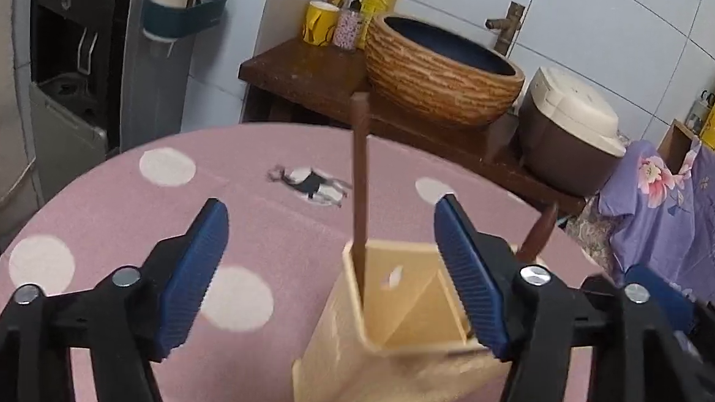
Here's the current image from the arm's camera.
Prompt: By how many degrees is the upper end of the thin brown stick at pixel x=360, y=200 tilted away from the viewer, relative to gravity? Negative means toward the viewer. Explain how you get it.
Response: Ends: upper x=360, y=91; lower x=358, y=308
Axis, lower to upper (right, down, forward): x=0.00, y=-0.90, z=-0.43
Up: x=0.31, y=-0.73, z=-0.61
Result: 10

